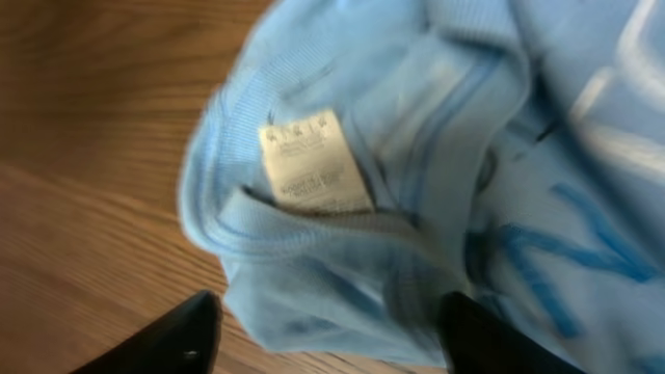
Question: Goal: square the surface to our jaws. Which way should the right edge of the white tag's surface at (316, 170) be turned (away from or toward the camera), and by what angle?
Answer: turn it away from the camera by 9 degrees

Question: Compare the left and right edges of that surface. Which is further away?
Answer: the left edge

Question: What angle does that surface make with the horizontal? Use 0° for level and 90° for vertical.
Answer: 14 degrees

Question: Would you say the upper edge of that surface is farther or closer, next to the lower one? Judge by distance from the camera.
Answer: farther

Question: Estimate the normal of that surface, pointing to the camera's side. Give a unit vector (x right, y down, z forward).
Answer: (-0.16, -0.17, -0.97)

